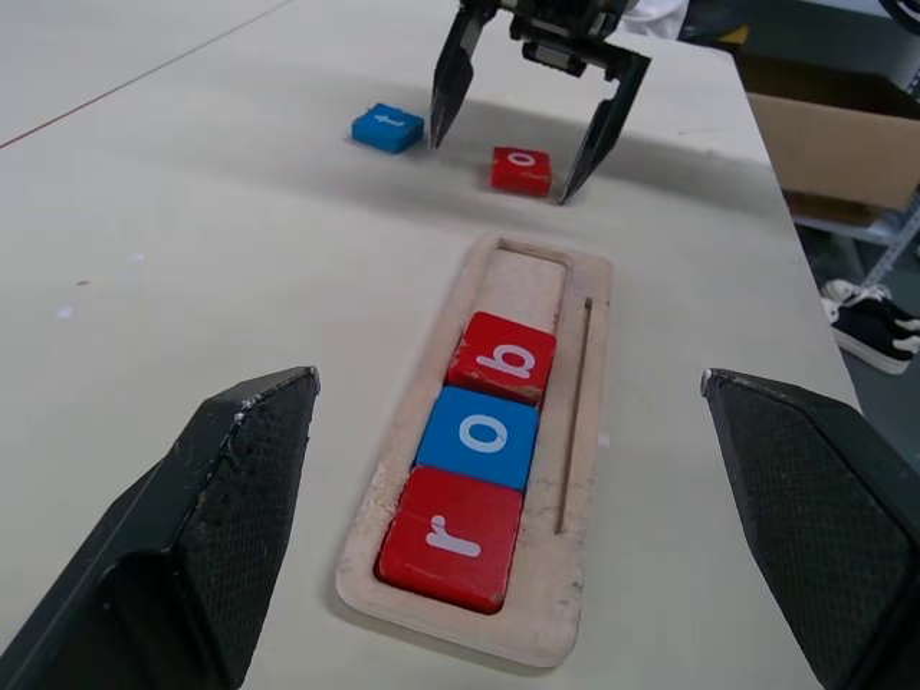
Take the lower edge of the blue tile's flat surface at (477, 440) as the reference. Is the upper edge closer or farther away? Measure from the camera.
farther away
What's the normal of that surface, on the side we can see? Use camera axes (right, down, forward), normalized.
(0.14, -0.73, -0.67)
